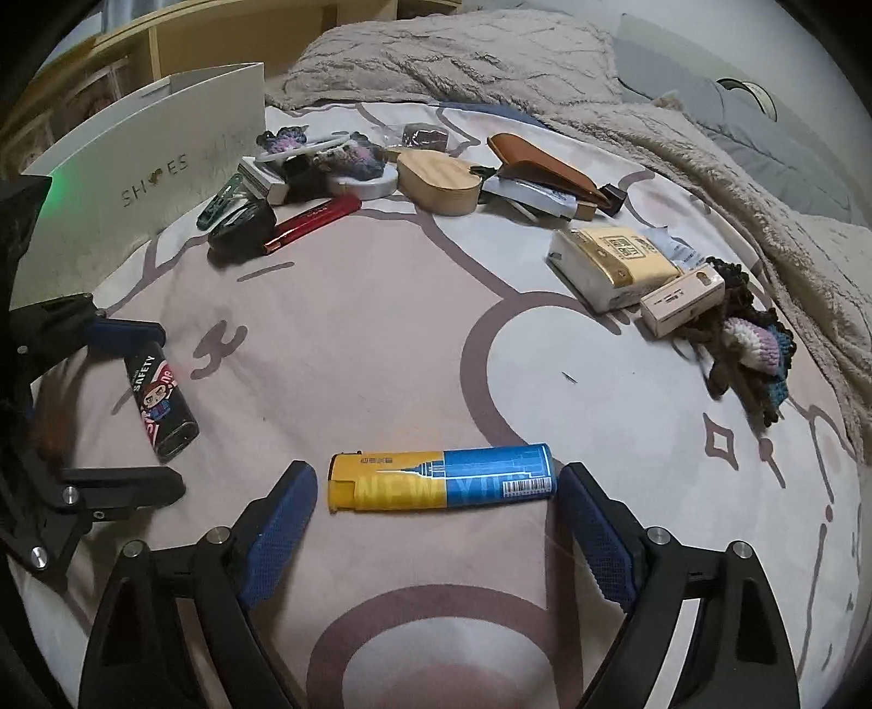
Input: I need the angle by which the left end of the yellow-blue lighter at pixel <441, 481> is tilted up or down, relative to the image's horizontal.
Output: Down by 2°
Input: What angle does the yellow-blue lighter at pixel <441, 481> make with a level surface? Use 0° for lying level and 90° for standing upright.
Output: 2°
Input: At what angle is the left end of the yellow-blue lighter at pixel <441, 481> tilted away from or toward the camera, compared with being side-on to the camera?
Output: Toward by 4°
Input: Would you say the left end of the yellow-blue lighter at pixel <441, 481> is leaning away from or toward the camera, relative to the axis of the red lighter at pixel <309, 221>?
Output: Away
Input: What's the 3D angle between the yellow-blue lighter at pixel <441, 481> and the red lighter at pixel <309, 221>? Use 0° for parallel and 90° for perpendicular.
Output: 48°
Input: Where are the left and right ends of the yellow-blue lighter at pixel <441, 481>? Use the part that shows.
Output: <326, 481> and <556, 473>
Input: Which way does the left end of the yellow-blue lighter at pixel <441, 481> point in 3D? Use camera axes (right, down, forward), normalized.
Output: [-1.00, 0.01, -0.06]
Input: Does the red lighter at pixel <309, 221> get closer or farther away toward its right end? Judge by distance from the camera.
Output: Farther away
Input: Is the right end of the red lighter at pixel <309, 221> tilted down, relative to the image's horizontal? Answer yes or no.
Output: No
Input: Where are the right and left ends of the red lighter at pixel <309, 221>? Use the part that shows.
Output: <360, 197> and <260, 249>
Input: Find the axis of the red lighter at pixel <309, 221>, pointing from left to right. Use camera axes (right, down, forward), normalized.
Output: [0.63, -0.58, 0.51]
